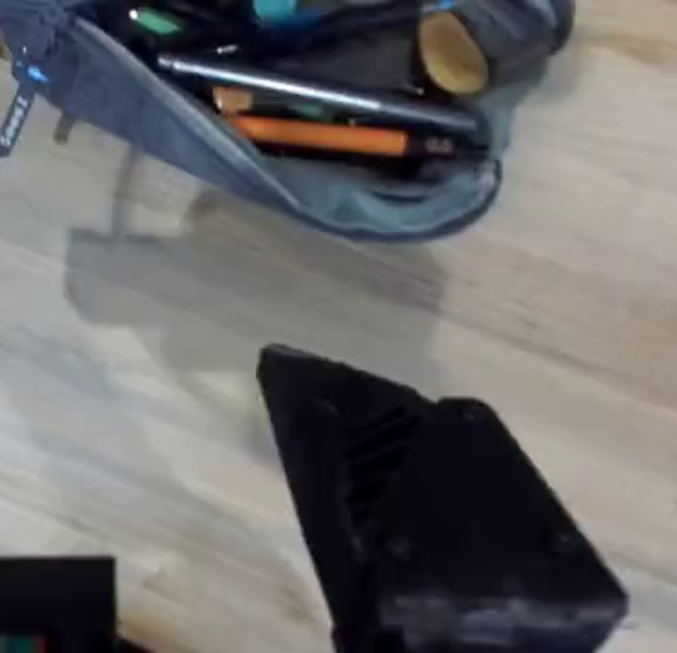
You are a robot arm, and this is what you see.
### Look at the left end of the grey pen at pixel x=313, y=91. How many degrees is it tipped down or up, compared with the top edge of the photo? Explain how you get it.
Ends: left x=158, y=59; right x=483, y=127
Result: Up by 12°.

